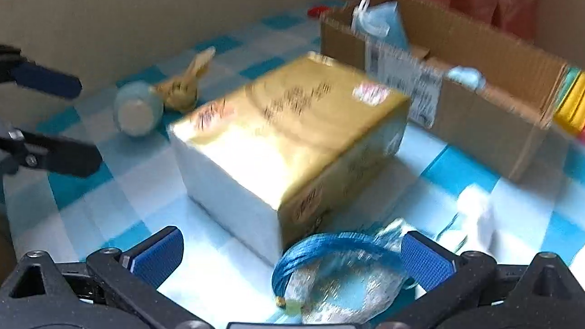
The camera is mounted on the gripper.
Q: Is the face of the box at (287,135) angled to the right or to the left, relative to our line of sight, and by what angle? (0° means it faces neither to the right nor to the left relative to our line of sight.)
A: left by 1°
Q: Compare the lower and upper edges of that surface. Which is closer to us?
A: lower
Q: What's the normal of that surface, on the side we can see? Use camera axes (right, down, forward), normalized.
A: [-0.01, -0.70, -0.72]
